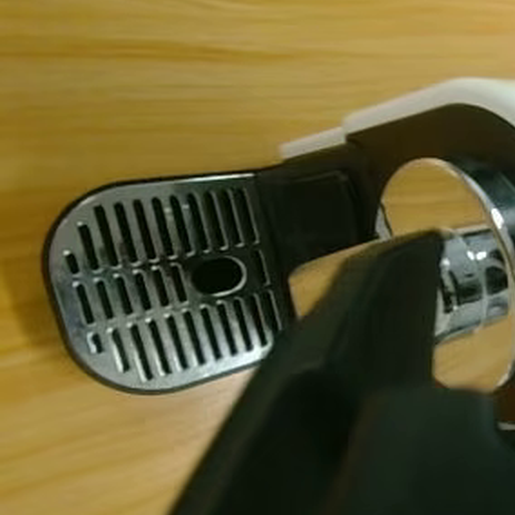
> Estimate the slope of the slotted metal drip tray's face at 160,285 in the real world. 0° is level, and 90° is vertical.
0°
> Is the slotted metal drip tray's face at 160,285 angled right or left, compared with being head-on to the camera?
Right
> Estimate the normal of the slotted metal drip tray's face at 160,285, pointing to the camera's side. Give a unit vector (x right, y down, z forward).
x=0.32, y=0.03, z=-0.95
